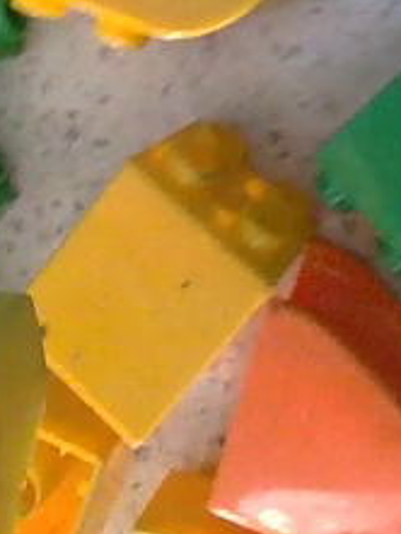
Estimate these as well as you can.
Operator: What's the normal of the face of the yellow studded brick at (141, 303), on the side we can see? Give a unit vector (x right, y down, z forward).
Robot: [-0.33, 0.33, -0.88]
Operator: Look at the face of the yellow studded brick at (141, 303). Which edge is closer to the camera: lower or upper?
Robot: Upper.
